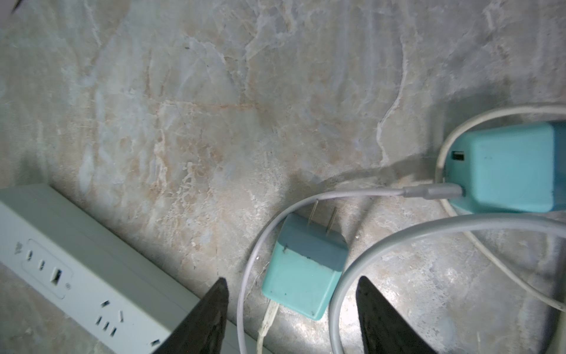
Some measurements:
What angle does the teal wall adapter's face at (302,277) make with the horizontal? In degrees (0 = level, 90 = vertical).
1 degree
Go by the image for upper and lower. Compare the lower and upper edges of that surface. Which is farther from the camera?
Lower
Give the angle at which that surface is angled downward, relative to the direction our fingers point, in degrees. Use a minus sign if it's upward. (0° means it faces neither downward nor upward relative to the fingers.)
-20
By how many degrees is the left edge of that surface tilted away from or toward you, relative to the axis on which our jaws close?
Away by 7 degrees
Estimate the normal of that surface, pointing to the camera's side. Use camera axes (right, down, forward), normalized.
x=-0.16, y=0.11, z=-0.98
